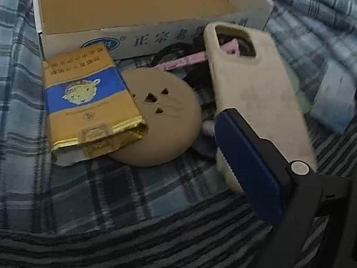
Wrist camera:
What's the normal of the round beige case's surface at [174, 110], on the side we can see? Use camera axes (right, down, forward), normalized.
(0.13, -0.50, -0.86)
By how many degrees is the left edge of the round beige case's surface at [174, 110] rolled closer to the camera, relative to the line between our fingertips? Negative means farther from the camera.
-5
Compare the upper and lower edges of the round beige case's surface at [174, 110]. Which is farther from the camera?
The upper edge
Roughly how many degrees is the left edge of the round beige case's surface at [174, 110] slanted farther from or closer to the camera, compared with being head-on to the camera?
8° closer to the camera
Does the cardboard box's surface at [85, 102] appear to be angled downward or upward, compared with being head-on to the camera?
Upward
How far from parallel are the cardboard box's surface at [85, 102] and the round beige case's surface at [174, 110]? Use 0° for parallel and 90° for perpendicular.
8°
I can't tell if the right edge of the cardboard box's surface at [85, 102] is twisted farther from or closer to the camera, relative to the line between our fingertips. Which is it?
Closer to the camera
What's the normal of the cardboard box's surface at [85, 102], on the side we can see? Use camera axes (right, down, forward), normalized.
(0.00, -0.55, -0.83)
